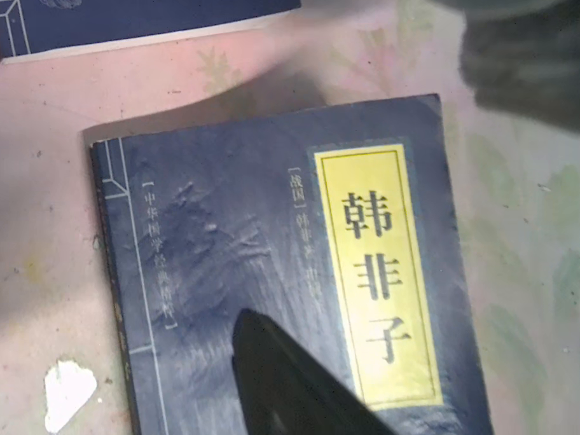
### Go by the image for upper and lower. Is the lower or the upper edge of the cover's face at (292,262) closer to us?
Upper

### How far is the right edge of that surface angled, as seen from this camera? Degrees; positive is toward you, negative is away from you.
-31

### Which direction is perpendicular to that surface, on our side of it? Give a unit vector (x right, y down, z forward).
(0.50, 0.17, -0.85)

